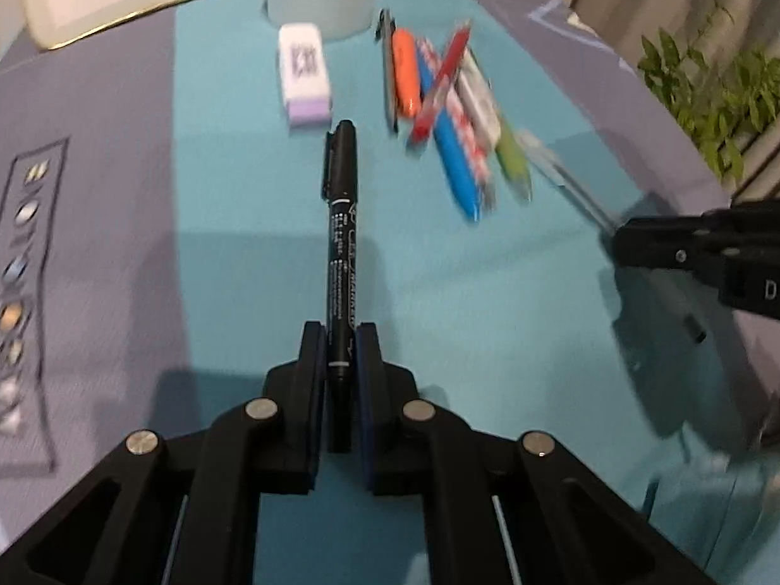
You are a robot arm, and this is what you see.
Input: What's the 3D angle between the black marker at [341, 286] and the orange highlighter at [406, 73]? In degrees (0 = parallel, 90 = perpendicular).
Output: 7 deg
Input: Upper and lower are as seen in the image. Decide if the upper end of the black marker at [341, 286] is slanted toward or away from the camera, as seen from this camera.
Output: away
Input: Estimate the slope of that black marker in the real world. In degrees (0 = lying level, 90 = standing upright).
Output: 2 deg
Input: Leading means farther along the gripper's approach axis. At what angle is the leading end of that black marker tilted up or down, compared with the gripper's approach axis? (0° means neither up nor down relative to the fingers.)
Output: 45 deg up
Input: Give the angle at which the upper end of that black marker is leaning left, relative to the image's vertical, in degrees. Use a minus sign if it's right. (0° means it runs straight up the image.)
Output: -1
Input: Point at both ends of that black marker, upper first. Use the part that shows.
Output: [344, 120] and [339, 452]
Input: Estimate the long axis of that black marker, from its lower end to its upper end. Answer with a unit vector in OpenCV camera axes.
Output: x=-0.04, y=-0.93, z=0.36
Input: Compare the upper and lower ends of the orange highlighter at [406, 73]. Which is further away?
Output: upper
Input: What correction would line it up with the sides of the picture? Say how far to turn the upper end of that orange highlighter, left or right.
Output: turn it 4 deg right
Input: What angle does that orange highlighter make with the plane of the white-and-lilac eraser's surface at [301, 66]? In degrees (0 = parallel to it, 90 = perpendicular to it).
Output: 2 deg
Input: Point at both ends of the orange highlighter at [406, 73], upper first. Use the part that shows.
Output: [402, 28] and [409, 118]
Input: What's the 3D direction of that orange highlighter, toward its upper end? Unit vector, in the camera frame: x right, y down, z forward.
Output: x=0.01, y=-0.97, z=0.25
